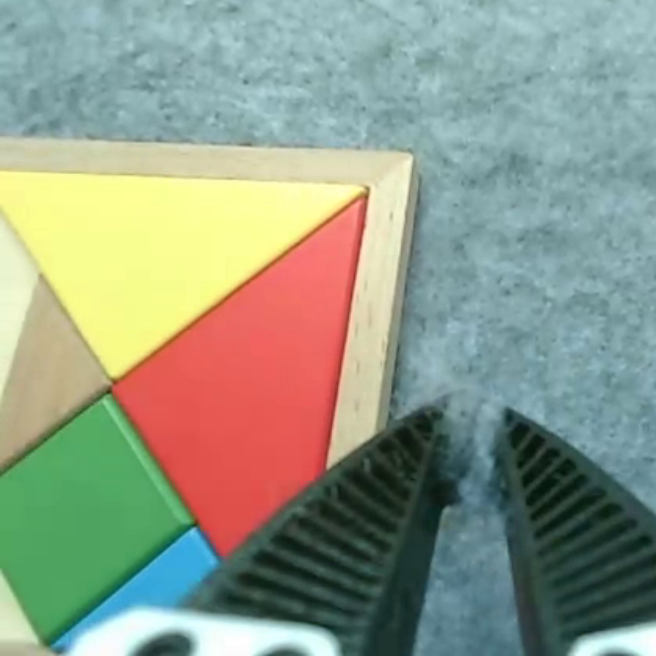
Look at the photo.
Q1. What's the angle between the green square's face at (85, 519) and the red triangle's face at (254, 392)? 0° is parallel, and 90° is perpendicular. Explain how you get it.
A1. Normal (right, down, forward): [-0.29, -0.26, -0.92]
Other normal: [-0.27, -0.26, -0.93]
Result: 1 deg

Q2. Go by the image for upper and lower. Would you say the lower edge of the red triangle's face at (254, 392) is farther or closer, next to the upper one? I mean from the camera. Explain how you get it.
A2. Normal (right, down, forward): [-0.27, -0.26, -0.93]
Result: closer

